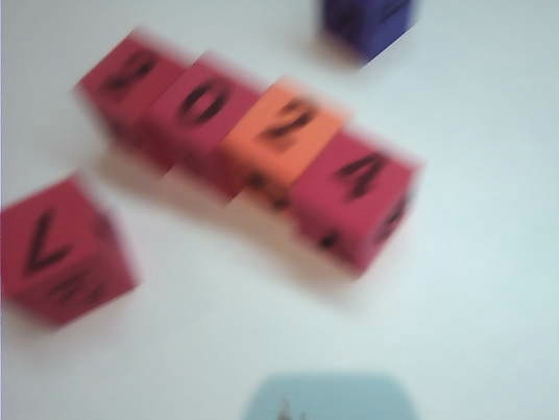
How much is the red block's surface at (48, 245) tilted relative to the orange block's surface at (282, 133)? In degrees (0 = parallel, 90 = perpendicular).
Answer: 2°
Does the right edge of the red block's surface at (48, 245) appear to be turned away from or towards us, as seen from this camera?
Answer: towards us
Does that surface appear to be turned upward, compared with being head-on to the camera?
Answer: yes
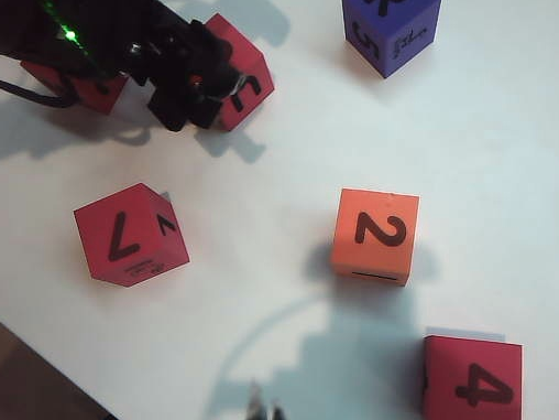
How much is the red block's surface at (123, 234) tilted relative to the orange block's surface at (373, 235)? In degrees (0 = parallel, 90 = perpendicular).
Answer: 1°
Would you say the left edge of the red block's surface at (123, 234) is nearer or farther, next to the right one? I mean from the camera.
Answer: farther
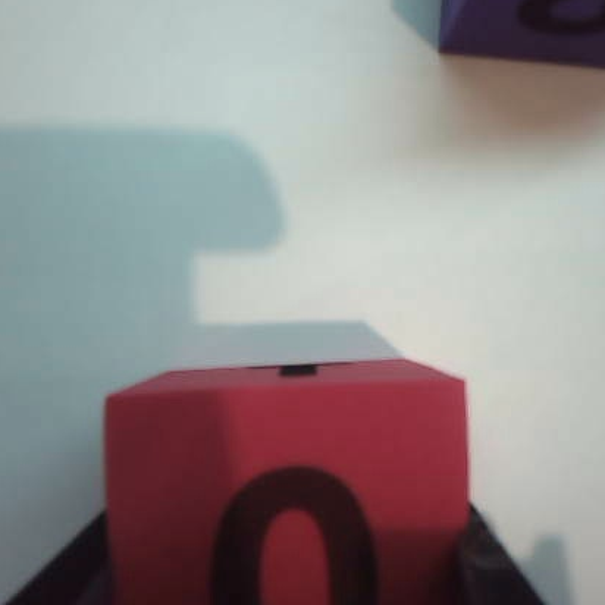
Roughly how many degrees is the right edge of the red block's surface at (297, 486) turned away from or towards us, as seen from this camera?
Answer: 0°
